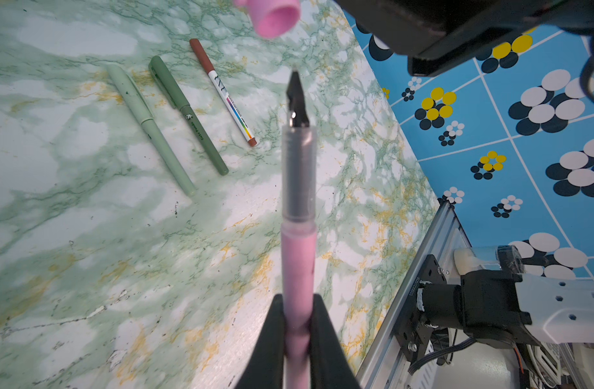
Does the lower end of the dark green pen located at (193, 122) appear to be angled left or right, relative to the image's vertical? Right.
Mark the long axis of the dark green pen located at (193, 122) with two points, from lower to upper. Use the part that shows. (226, 174) and (151, 57)
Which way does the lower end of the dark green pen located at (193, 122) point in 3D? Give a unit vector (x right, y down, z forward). [0.55, 0.82, 0.16]
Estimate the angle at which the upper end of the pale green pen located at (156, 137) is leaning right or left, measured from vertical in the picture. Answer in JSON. {"direction": "left", "degrees": 31}
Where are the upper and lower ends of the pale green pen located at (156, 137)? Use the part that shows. (112, 63) and (192, 195)
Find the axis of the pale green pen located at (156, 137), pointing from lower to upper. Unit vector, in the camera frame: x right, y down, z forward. [-0.51, -0.85, -0.15]
